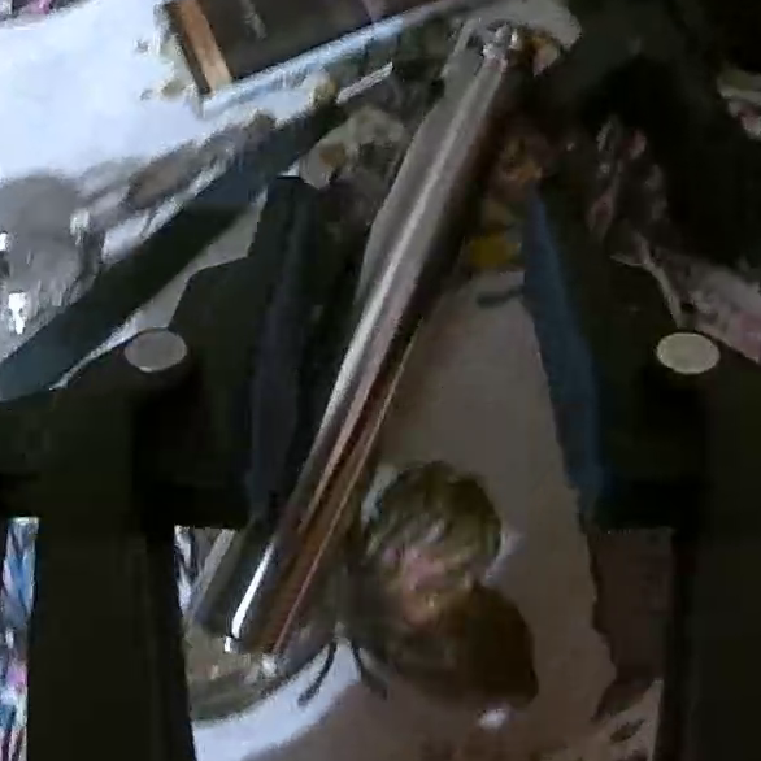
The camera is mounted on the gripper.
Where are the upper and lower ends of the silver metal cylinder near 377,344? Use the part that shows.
497,20 and 251,657
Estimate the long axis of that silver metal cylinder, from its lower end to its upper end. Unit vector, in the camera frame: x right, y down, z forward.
x=0.35, y=-0.93, z=0.09
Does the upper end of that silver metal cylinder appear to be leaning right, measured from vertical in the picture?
yes
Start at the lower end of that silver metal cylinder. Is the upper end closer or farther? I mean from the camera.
farther
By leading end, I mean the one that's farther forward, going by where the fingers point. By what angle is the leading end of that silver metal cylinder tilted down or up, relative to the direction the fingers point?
up by 41°
